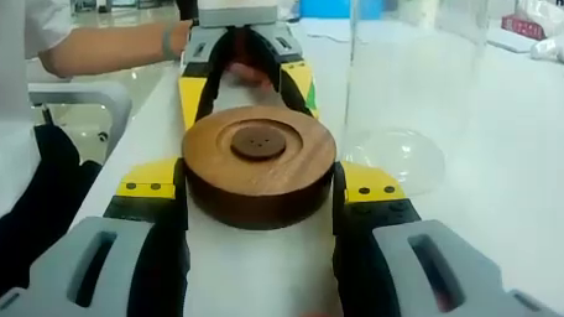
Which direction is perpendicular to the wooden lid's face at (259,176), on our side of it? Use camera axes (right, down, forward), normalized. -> [0.02, -0.75, -0.67]
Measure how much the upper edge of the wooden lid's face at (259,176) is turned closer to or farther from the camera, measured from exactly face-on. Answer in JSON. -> {"direction": "farther", "degrees": 44}
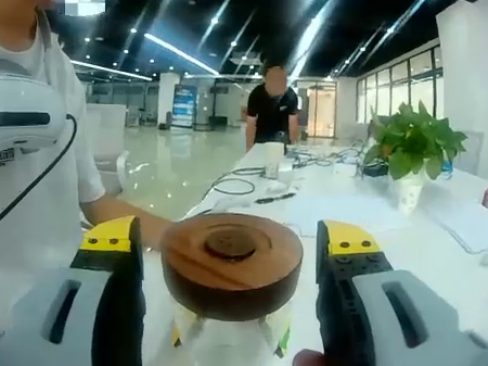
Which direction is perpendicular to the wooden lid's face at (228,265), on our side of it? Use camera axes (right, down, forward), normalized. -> [0.01, -0.91, -0.41]
